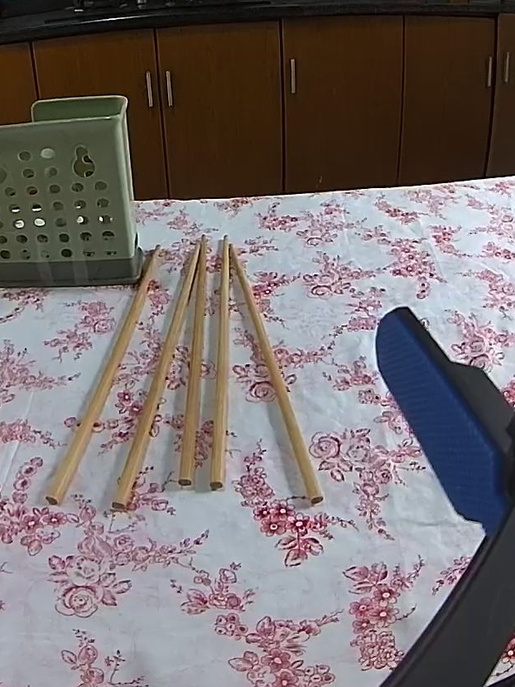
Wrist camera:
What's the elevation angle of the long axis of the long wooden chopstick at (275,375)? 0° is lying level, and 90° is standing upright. 0°
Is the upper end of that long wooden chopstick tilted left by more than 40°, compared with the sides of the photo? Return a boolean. false
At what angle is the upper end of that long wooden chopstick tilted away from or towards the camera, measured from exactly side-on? 47° away
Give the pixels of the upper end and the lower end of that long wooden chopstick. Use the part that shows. (231,246) and (316,503)
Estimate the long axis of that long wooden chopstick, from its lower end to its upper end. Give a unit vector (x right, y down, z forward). (-0.21, -0.65, 0.73)
